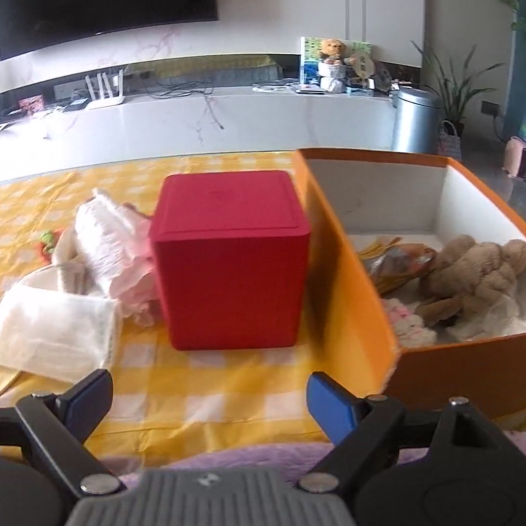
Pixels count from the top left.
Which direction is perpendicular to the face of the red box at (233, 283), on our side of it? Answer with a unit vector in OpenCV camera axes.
x=0.09, y=0.59, z=-0.81
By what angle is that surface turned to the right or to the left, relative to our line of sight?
2° to the right.
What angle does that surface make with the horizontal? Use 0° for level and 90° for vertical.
88°.
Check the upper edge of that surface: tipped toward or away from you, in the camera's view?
Toward me.
